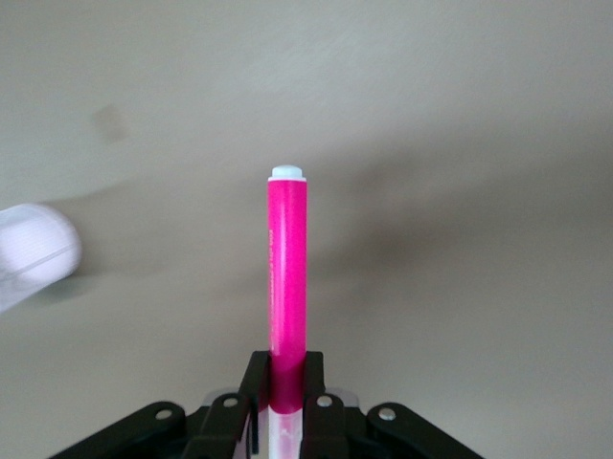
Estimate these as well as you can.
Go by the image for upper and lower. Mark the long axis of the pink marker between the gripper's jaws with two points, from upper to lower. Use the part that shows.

<290, 165> and <285, 458>

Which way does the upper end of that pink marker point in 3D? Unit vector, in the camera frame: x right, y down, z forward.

(0.02, -1.00, -0.05)

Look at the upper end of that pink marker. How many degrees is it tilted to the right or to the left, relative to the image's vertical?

1 degree to the right

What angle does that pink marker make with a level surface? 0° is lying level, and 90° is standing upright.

15 degrees

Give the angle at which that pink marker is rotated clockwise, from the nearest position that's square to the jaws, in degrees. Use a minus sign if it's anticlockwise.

2

